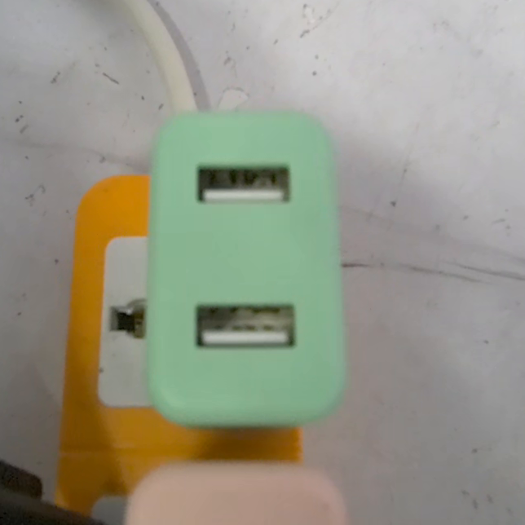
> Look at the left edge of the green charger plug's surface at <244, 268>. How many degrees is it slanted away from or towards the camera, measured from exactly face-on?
Towards by 2 deg
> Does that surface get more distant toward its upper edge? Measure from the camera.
Yes
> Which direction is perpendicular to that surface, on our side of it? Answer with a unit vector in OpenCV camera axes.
x=0.07, y=-0.28, z=-0.96
